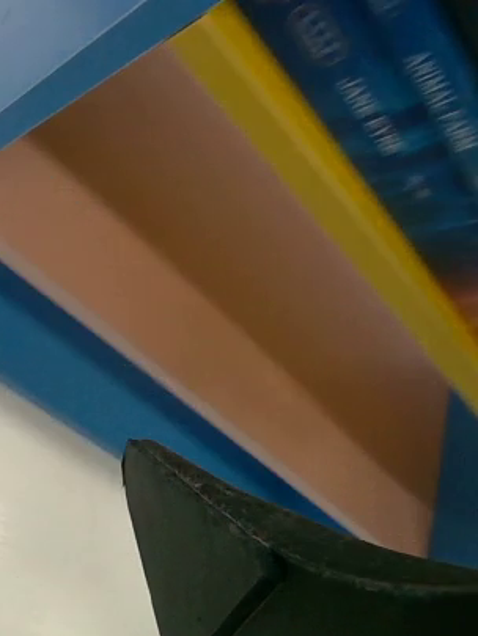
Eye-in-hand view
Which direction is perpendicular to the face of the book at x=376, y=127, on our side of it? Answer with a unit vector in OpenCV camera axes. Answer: (-0.22, 0.82, -0.52)
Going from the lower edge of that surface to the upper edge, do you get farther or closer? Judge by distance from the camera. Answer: closer
